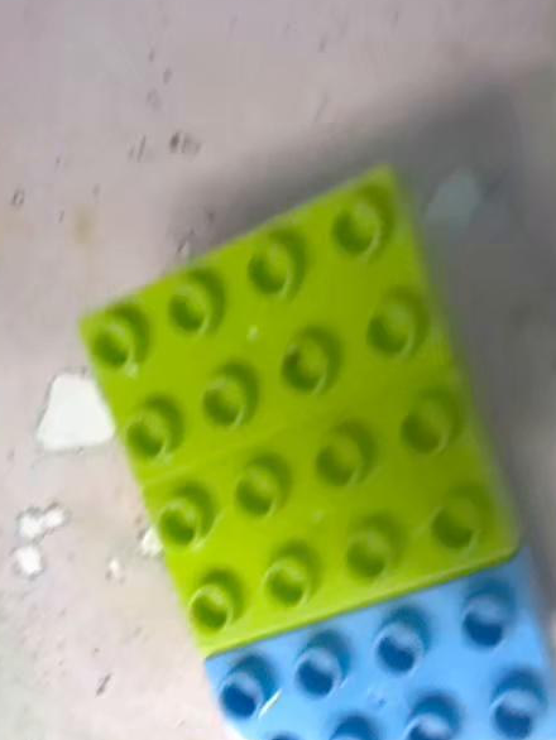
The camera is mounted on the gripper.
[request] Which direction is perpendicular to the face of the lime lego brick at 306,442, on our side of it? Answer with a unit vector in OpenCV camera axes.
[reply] (-0.34, -0.02, -0.94)
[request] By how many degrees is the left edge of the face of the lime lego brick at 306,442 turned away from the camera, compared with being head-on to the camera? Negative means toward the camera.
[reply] 18
